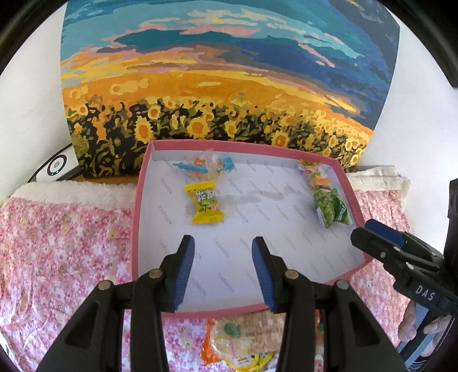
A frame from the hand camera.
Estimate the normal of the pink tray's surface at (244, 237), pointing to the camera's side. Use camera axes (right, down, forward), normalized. (0.25, -0.52, -0.82)
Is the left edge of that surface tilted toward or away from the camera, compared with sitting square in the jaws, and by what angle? toward by 11 degrees
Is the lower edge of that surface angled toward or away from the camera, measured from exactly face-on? toward
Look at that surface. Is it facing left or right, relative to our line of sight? right
